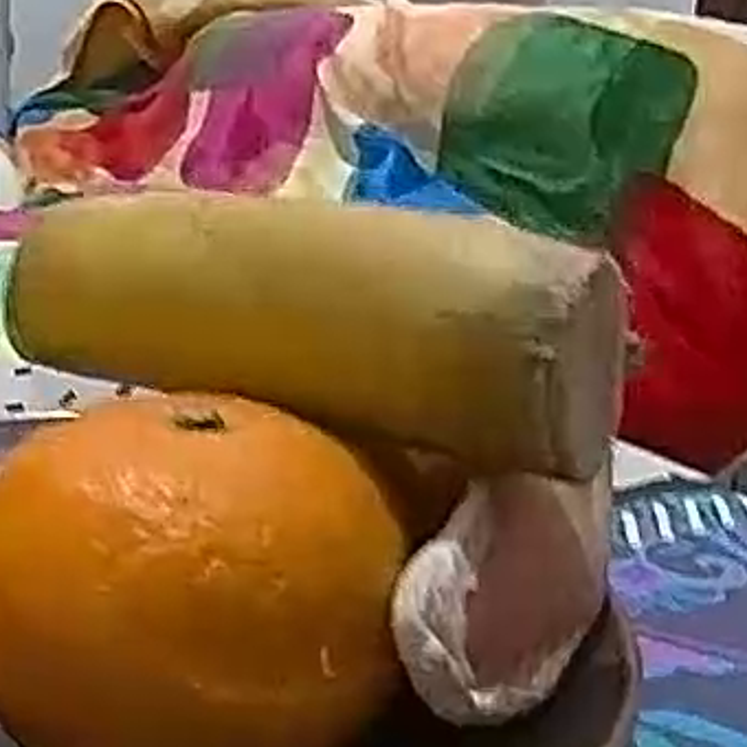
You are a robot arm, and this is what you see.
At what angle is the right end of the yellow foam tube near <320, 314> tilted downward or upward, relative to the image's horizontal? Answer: Down by 11 degrees.
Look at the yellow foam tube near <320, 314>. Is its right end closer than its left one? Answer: Yes.
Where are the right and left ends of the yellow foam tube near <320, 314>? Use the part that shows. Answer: <624, 386> and <10, 268>
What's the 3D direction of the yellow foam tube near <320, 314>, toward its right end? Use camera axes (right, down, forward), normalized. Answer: x=0.81, y=0.19, z=-0.55
